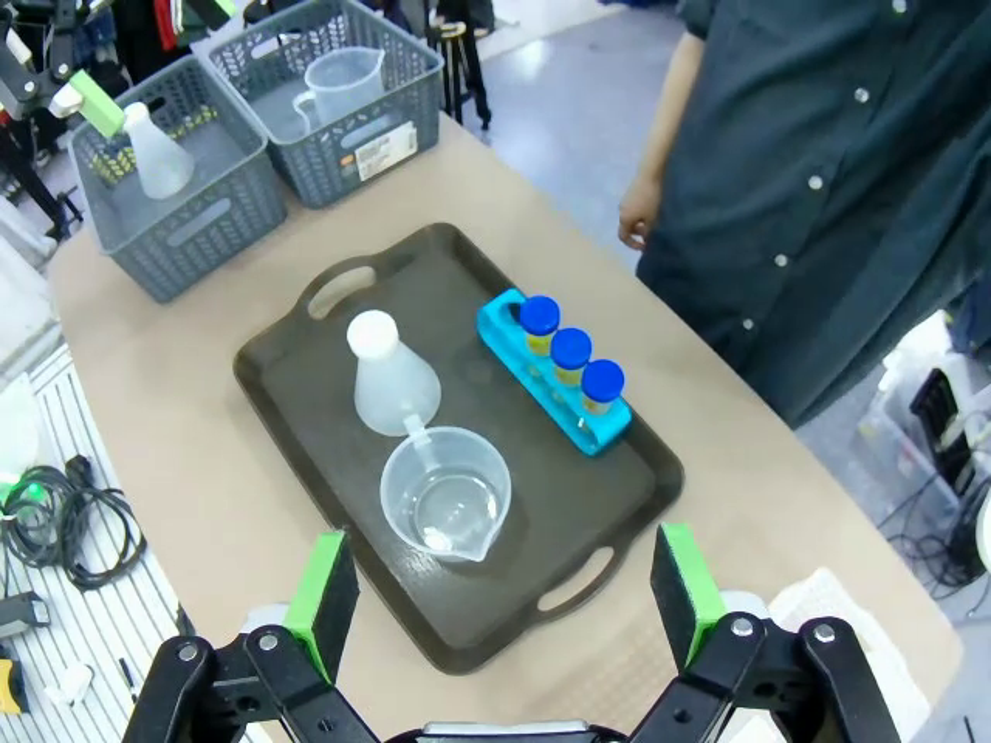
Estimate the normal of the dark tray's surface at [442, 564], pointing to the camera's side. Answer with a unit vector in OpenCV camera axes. x=0.00, y=-0.41, z=-0.91
